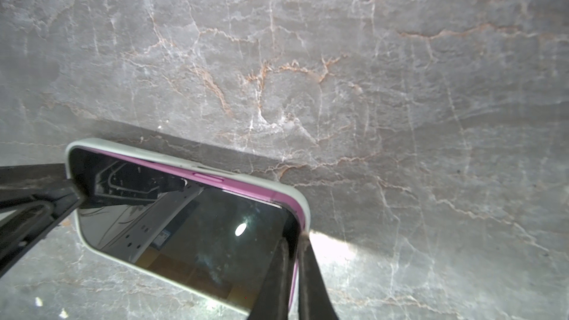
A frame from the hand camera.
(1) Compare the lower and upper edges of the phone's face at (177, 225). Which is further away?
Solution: The lower edge
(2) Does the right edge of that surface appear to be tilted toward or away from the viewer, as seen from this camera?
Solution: Toward the viewer
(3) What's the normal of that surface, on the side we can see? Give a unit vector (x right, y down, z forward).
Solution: [-0.22, 0.27, -0.93]
